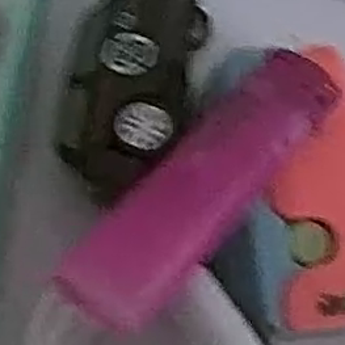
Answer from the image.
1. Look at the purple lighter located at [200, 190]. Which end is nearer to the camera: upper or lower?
lower
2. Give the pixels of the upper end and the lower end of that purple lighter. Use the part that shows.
[317, 63] and [83, 317]
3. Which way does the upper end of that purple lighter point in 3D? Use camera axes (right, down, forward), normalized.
[0.59, -0.61, 0.53]
